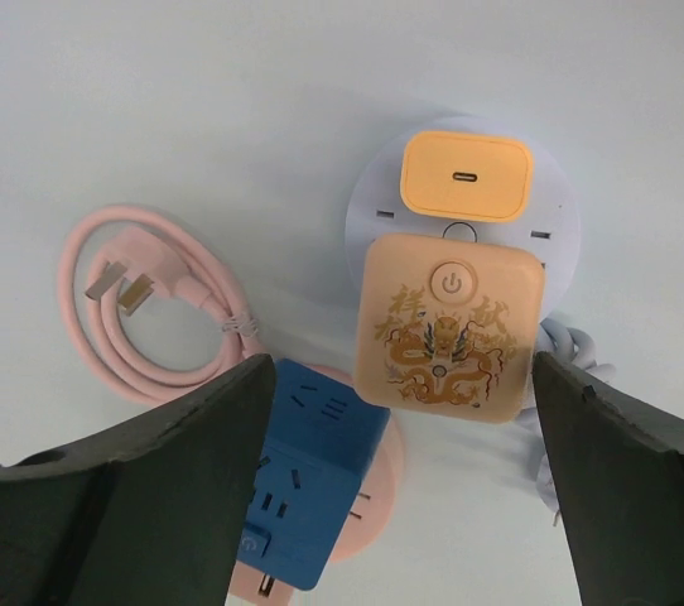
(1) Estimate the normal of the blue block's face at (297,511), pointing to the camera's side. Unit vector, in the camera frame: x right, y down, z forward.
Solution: [-0.24, 0.20, -0.95]
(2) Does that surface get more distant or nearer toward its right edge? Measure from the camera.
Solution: nearer
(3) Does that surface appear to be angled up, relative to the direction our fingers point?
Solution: yep
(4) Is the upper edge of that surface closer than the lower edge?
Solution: yep
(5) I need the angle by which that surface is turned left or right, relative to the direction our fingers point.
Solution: 9 degrees left
